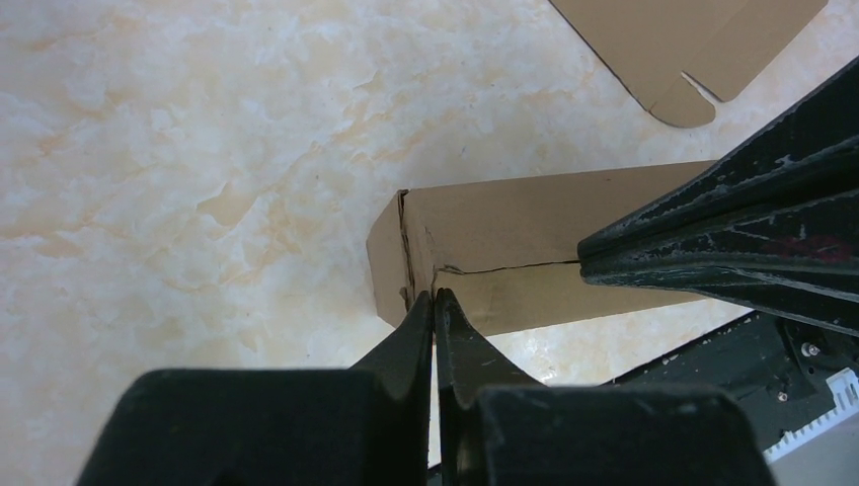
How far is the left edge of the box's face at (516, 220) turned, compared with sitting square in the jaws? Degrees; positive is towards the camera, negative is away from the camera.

6

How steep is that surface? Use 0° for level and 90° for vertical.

35°

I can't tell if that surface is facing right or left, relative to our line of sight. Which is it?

right

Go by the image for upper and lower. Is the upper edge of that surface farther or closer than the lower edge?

farther

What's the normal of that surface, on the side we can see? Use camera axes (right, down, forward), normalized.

(0.10, -0.64, -0.76)

